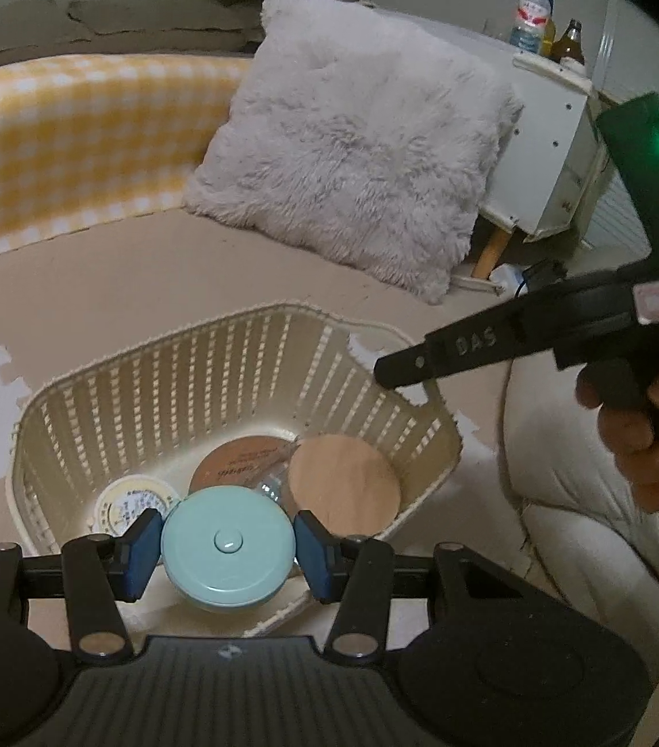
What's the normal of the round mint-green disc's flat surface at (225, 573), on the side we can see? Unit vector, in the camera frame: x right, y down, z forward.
x=0.10, y=-0.73, z=-0.68
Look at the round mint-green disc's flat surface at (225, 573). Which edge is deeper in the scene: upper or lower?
Upper
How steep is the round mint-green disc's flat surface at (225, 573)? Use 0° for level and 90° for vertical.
11 degrees
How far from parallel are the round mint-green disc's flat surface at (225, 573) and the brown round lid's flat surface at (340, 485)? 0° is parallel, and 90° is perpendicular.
11 degrees
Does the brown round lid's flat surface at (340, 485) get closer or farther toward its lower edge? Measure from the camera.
Closer
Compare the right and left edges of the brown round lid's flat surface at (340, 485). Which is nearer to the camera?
Left
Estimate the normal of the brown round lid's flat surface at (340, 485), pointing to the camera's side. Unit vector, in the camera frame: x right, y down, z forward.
x=0.28, y=-0.73, z=-0.63
